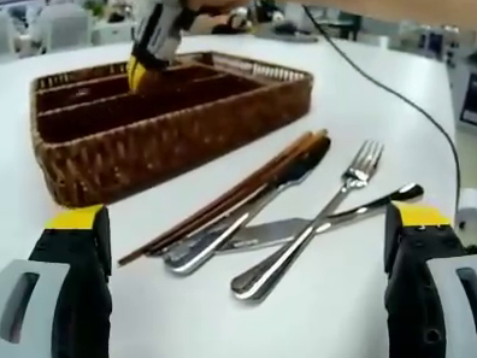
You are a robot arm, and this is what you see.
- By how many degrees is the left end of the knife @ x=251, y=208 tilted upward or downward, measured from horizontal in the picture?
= Downward by 39 deg
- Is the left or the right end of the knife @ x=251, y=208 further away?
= The right end
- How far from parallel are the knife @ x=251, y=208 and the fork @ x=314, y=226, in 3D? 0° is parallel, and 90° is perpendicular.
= 3 deg
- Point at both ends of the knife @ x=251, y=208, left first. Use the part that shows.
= x=168, y=268 and x=329, y=139
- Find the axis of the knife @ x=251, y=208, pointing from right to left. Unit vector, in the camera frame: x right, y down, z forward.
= (-0.65, 0.44, -0.62)
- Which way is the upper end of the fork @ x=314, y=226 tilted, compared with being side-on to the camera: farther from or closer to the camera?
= Farther from the camera
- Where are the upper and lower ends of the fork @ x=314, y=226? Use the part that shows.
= x=378, y=142 and x=238, y=299
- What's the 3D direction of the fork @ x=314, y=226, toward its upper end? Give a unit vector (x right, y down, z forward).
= (0.69, -0.41, 0.60)
